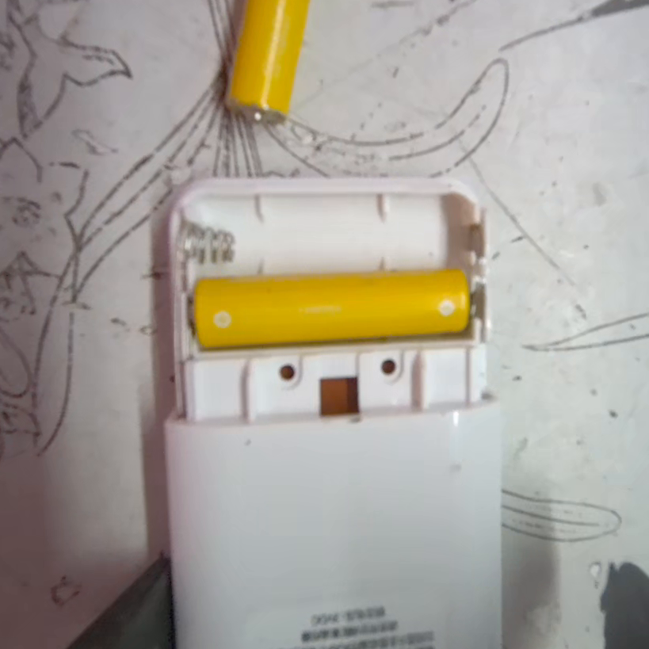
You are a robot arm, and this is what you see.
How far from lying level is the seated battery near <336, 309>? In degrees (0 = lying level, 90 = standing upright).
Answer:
1 degree
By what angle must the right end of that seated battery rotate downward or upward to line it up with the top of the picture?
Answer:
Turn it 4 degrees down
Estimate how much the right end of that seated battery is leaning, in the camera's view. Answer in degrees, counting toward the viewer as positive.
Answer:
-2
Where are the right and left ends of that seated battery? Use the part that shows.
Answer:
<471, 300> and <192, 319>
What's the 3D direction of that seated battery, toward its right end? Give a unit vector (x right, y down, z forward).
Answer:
x=1.00, y=-0.06, z=0.02
